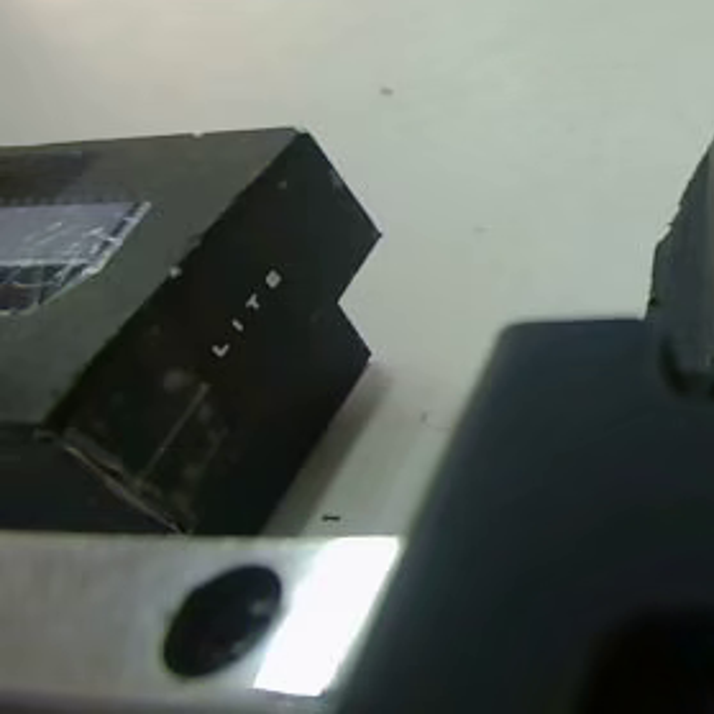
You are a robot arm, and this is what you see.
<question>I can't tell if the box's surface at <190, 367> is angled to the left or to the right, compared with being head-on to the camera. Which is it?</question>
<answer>to the right</answer>
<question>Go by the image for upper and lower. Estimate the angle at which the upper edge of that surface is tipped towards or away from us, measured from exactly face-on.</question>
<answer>towards us by 1 deg</answer>
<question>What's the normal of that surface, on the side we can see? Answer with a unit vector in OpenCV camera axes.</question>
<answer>x=0.79, y=0.01, z=-0.62</answer>
